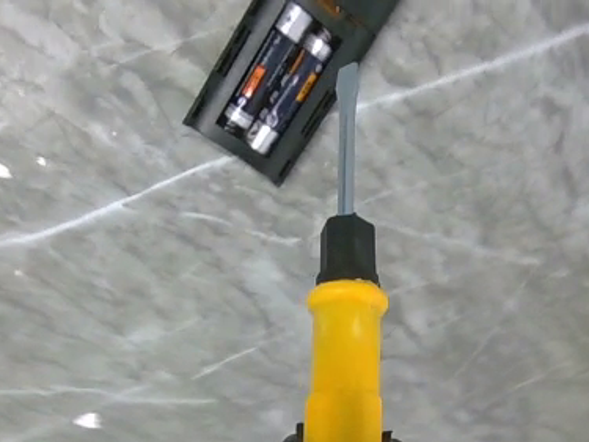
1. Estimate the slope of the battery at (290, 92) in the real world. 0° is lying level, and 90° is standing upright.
0 deg
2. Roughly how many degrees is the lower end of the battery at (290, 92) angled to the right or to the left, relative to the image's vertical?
32 deg left
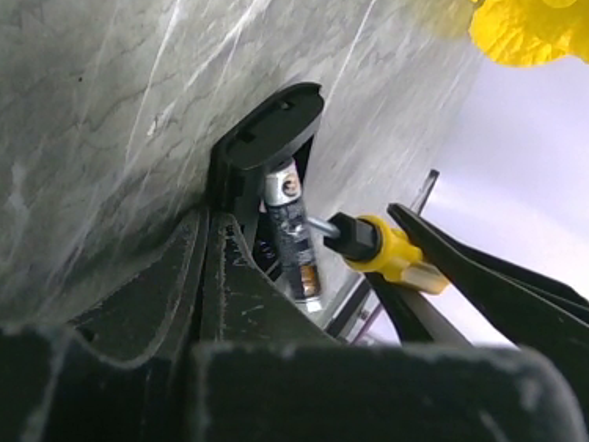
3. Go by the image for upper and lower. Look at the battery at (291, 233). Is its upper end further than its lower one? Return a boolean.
false
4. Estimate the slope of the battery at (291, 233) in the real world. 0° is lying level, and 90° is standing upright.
25 deg
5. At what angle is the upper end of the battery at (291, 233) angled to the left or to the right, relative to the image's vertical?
12 deg left
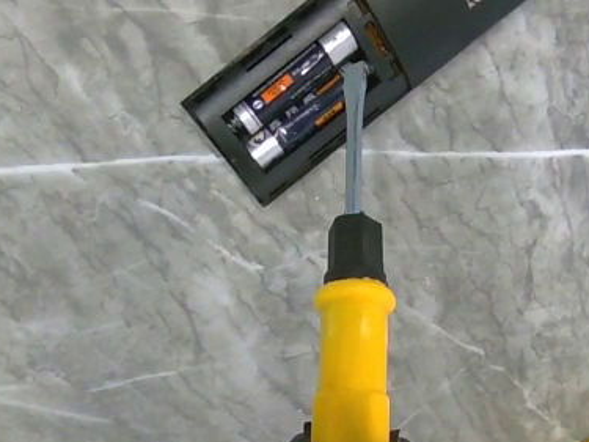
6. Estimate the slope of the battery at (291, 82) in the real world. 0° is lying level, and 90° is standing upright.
1 deg
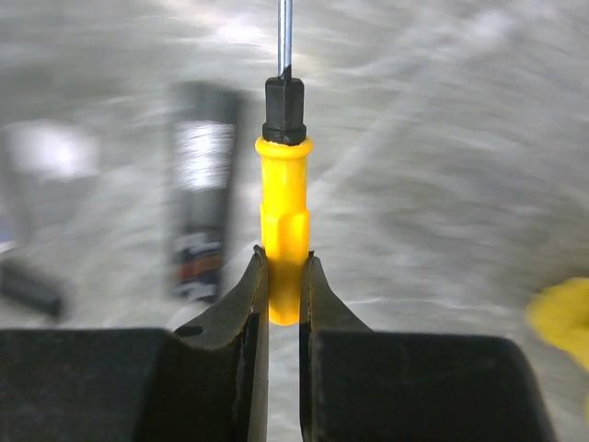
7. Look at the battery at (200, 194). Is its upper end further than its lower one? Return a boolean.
false
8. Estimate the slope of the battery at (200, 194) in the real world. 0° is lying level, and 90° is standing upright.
3 deg
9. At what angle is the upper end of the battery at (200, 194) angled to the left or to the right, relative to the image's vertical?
5 deg right
